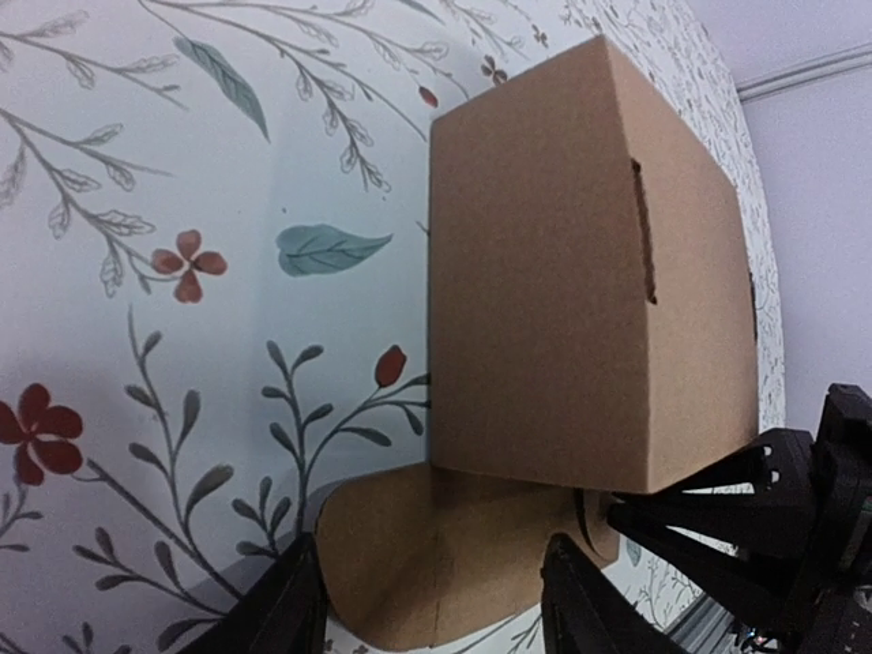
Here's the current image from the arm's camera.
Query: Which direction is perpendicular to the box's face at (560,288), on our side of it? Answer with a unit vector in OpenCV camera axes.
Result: (-0.75, -0.08, -0.66)
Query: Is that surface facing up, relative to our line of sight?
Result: yes
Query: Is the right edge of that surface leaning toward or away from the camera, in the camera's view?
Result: toward the camera
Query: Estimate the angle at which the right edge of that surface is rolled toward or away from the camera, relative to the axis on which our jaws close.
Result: toward the camera by 49 deg
